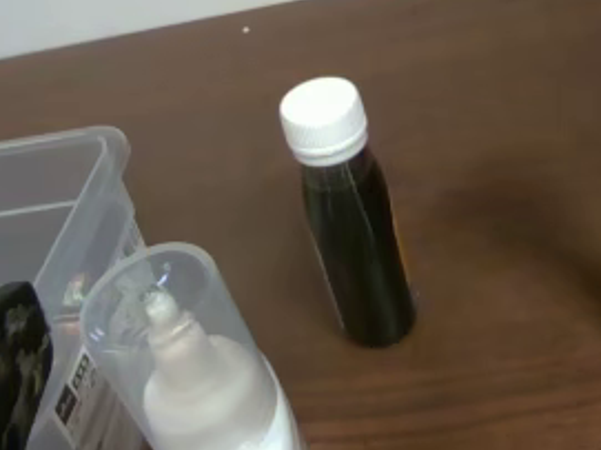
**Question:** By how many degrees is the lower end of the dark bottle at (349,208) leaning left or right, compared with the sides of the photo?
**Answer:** Right by 17°

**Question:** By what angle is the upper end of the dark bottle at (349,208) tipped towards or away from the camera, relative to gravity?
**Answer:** Away from the camera by 5°

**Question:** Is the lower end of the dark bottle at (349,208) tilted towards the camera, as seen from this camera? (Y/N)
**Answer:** N

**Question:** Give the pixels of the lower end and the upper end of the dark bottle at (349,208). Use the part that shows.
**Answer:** (390,344) and (310,81)

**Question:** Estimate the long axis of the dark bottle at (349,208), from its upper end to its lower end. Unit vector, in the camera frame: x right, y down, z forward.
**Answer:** [0.28, 0.78, 0.55]

